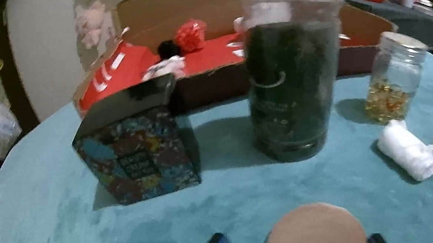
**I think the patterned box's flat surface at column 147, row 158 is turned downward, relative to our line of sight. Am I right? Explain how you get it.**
Normal (right, down, forward): (0.10, 0.58, -0.81)
Result: Yep.

